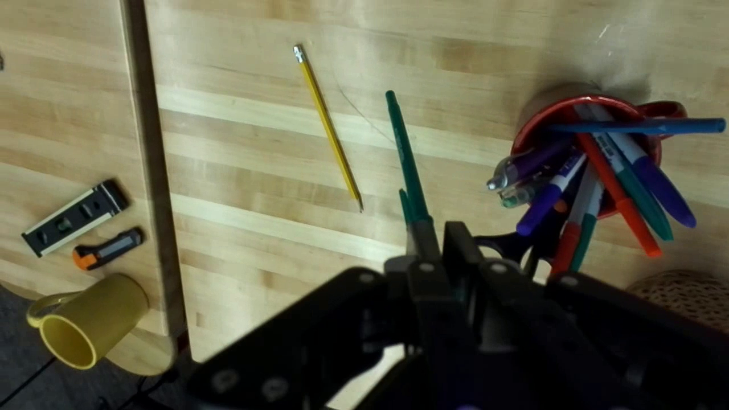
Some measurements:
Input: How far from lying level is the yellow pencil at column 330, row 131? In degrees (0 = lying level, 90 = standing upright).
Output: 0 degrees.
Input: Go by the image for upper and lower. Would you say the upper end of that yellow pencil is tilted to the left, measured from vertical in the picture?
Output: Yes.
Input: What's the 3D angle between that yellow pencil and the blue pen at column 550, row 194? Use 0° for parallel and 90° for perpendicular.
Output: 78 degrees.
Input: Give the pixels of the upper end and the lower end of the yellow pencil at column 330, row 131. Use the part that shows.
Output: column 296, row 44 and column 361, row 211
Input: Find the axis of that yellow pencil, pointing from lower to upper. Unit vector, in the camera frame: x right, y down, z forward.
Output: x=-0.34, y=-0.89, z=-0.31
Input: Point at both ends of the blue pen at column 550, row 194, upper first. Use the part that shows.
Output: column 582, row 151 and column 519, row 234
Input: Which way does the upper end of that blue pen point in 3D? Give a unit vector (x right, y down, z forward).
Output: x=0.65, y=-0.63, z=0.42
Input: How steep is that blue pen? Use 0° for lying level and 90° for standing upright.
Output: 54 degrees.
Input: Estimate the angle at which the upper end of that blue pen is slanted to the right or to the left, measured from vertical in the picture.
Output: 37 degrees right.
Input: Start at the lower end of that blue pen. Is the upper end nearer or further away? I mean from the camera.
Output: Further away.
